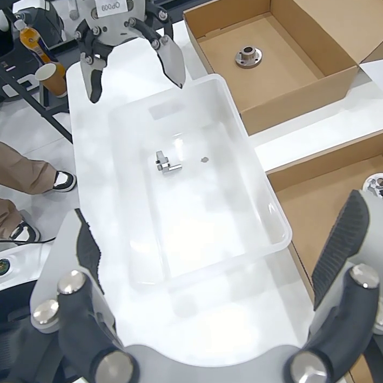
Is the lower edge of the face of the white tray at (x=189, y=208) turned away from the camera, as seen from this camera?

No.

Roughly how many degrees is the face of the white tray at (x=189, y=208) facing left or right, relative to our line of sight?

Left by 15°.

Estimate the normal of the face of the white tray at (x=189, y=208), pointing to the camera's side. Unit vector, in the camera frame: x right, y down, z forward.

[-0.24, -0.37, -0.90]

